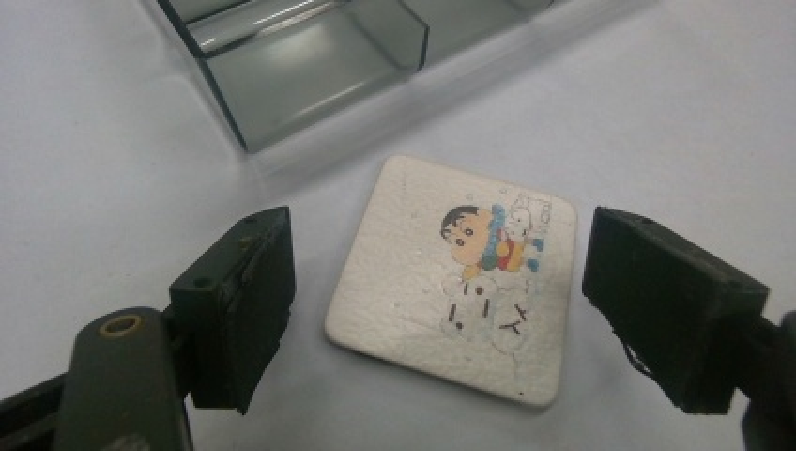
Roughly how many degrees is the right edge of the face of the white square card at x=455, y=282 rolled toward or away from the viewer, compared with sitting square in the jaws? 3 degrees away from the viewer
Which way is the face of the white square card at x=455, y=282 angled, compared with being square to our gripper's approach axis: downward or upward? upward
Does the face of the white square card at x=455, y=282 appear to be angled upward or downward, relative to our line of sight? upward
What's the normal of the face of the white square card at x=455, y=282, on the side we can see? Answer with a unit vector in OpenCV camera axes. [0.05, -0.45, -0.89]
